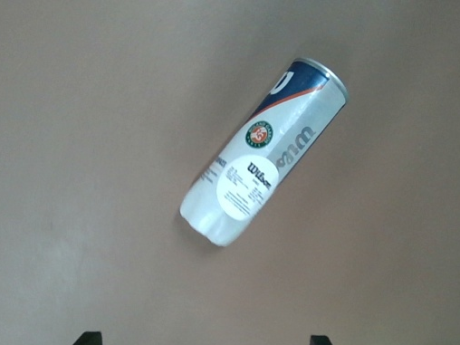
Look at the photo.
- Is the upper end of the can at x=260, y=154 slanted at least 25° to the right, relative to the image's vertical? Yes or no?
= Yes
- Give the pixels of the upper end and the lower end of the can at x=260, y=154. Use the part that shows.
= x=329, y=69 and x=198, y=232
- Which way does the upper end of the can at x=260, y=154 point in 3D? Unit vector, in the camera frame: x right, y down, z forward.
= x=0.62, y=-0.78, z=0.04
